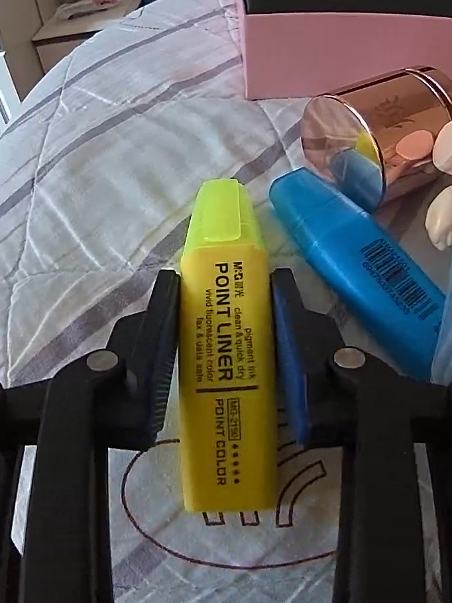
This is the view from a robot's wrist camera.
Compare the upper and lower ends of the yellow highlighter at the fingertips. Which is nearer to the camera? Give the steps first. Ends: upper (220, 179); lower (232, 511)
Axis, lower to upper (right, down, forward): x=-0.04, y=-0.94, z=0.33
Result: Lower.
